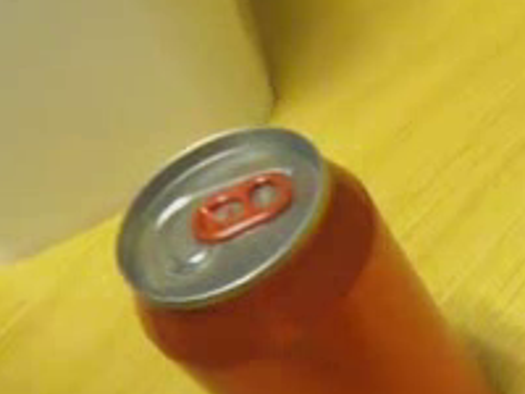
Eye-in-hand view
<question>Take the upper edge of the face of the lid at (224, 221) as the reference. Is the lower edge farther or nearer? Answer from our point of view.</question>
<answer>Nearer</answer>
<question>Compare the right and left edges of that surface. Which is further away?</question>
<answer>Left</answer>
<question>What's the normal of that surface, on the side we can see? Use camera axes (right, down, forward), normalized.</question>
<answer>x=-0.38, y=-0.66, z=-0.65</answer>
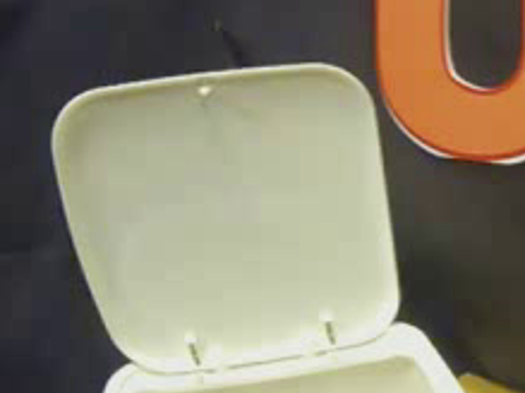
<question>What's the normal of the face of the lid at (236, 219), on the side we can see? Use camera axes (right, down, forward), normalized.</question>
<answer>x=0.04, y=0.32, z=-0.95</answer>
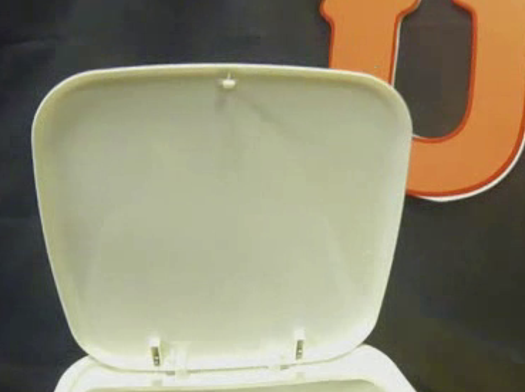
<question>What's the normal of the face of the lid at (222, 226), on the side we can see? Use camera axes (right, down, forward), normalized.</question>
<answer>x=0.13, y=0.32, z=-0.94</answer>
